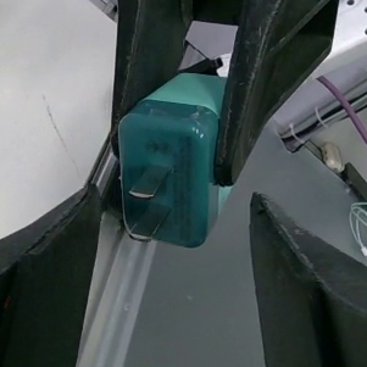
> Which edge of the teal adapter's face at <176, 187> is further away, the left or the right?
the left edge
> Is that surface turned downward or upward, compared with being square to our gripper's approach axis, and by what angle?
31 degrees upward
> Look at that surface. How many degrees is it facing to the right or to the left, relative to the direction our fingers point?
15 degrees to the left
